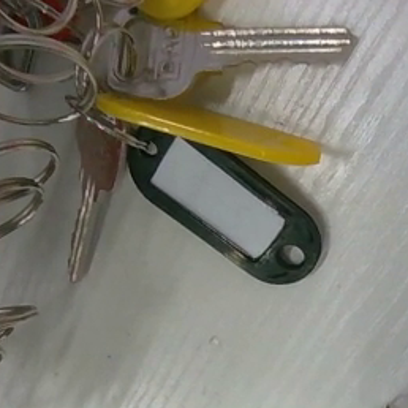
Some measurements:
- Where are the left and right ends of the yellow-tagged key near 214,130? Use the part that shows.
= 97,98 and 320,158
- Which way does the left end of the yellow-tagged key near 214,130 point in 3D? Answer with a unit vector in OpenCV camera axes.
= [-0.96, -0.21, 0.17]
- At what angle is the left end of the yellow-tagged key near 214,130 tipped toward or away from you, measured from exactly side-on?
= 10 deg away.
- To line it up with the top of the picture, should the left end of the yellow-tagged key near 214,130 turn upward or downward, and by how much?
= Turn it 15 deg down.
